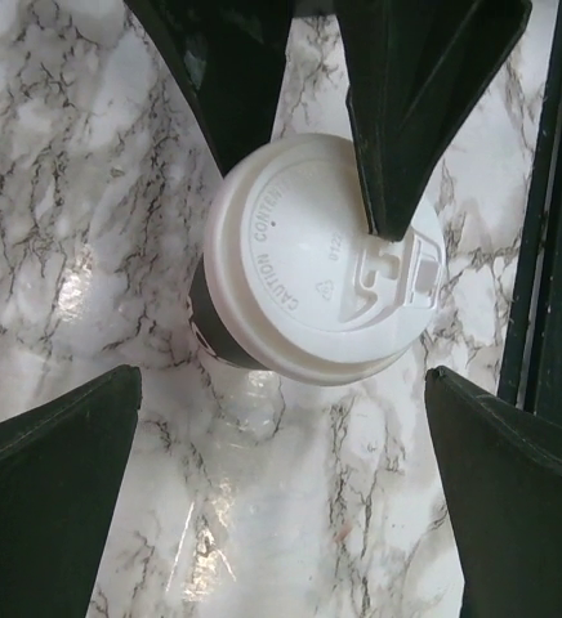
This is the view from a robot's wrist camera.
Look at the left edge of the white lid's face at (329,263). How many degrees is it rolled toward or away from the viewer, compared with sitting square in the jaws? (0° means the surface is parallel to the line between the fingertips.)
21° toward
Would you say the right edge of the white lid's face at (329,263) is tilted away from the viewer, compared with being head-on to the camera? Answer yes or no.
Yes
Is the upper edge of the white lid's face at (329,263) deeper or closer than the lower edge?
Deeper
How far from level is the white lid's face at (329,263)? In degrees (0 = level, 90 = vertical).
3°
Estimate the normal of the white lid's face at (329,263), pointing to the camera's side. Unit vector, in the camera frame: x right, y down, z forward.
[0.32, -0.17, -0.93]
